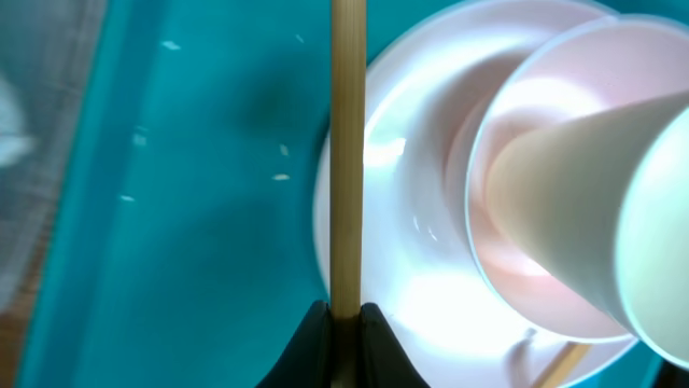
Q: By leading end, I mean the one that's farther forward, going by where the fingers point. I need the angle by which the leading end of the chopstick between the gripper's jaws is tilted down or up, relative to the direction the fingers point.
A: Up by 74 degrees
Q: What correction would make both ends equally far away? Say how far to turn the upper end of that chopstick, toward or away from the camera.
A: Turn it away from the camera by 13 degrees
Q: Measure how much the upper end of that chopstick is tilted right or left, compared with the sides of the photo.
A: Right by 1 degree
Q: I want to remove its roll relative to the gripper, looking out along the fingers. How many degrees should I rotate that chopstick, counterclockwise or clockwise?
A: 0 degrees
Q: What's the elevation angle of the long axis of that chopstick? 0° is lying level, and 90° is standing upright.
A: 3 degrees
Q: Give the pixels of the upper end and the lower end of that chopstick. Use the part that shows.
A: (x=349, y=0) and (x=345, y=386)
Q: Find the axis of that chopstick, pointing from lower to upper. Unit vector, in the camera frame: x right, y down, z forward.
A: (0.01, -0.98, -0.18)
